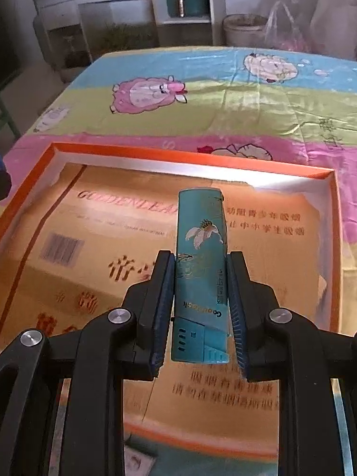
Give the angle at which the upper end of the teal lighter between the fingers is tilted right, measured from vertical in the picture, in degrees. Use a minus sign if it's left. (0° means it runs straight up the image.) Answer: -1
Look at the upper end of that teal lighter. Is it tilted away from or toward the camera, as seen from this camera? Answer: away from the camera
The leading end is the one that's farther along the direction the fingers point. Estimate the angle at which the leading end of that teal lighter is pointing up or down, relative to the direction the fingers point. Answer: 39° up
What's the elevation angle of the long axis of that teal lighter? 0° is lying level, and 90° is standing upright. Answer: 6°
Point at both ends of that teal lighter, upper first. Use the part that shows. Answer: (x=198, y=188) and (x=201, y=363)
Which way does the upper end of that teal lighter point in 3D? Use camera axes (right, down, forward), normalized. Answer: x=0.02, y=-0.90, z=0.43
